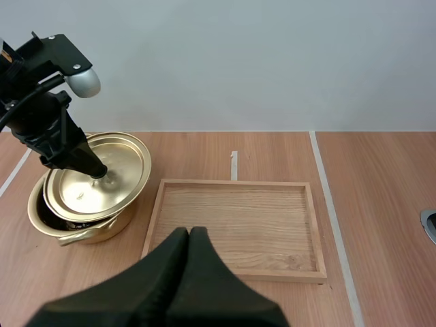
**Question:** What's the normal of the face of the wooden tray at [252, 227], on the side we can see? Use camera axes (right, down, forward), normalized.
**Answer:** (-0.06, -0.64, -0.76)

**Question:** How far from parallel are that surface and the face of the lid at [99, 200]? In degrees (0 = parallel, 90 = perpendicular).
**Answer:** 2 degrees.

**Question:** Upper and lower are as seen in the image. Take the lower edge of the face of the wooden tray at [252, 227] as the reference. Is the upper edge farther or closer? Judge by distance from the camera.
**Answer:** Farther.

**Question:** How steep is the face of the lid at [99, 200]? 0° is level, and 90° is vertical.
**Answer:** 2 degrees.

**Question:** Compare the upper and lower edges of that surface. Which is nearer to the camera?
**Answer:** Lower.

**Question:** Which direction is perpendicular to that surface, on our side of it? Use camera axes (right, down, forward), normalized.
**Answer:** (-0.05, -0.62, -0.78)

